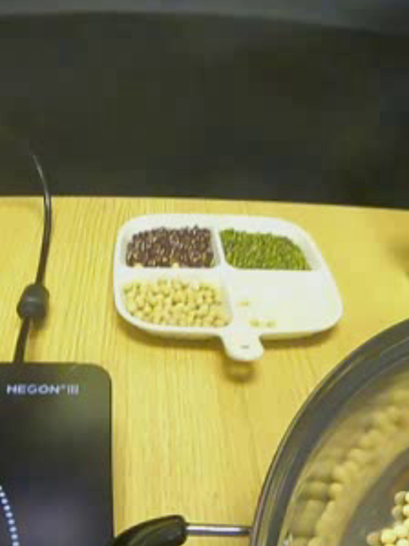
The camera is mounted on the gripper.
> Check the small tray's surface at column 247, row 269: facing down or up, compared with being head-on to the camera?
Up
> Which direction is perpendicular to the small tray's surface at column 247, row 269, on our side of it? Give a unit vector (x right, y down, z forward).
x=0.05, y=-0.84, z=-0.55
